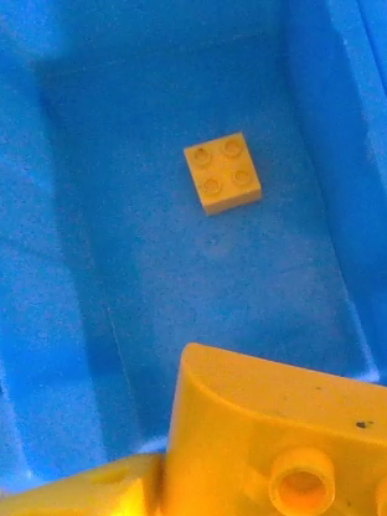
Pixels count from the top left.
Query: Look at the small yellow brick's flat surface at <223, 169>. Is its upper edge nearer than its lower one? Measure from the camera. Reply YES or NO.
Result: NO
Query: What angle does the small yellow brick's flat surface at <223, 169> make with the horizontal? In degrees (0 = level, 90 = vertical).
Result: 4 deg
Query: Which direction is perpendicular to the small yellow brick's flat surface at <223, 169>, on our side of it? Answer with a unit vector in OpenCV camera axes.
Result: x=-0.16, y=-0.07, z=-0.99
